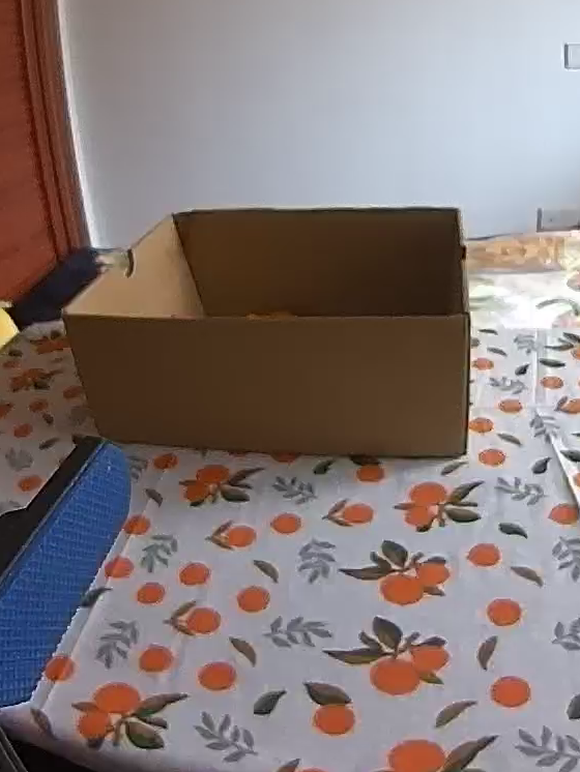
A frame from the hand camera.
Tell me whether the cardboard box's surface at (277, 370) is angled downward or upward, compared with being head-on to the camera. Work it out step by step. Normal (right, down, forward): [-0.19, 0.59, -0.79]
Result: down
